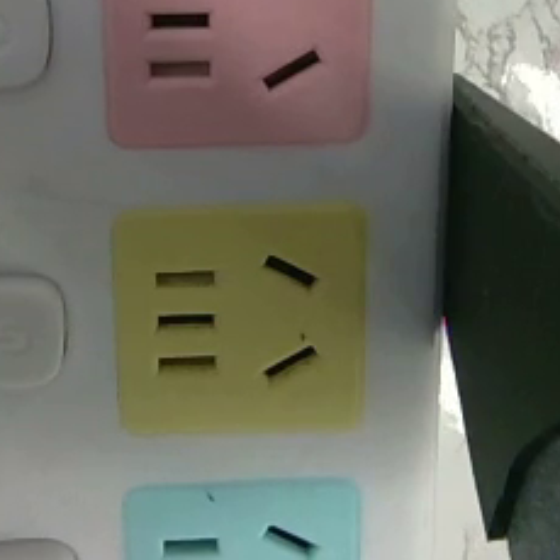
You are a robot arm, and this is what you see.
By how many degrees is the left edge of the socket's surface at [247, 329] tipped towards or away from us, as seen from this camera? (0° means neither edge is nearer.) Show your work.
Normal (right, down, forward): (0.11, 0.45, -0.89)
Result: 5 degrees towards us

